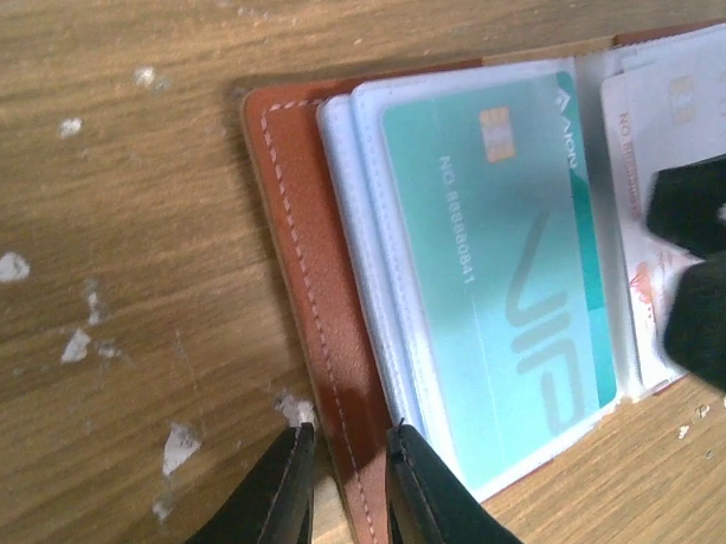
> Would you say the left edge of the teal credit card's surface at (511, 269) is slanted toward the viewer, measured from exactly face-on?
yep
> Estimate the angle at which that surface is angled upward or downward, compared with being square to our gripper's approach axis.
19 degrees upward
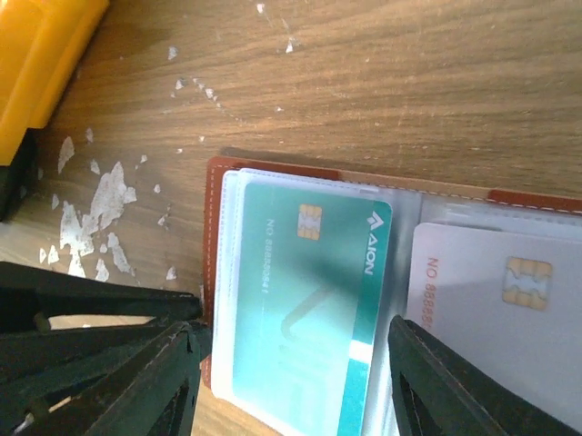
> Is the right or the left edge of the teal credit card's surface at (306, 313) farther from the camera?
the left edge
